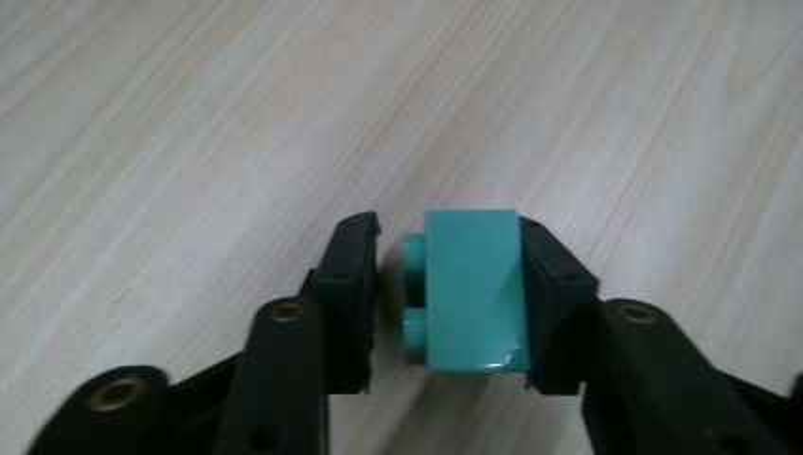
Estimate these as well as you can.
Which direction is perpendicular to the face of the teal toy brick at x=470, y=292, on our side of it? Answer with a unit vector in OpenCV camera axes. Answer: (0.00, -0.37, -0.93)
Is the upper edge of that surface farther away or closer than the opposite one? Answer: Farther away.
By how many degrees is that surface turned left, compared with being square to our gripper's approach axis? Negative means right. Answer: 0
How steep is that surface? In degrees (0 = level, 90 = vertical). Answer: 5 degrees.
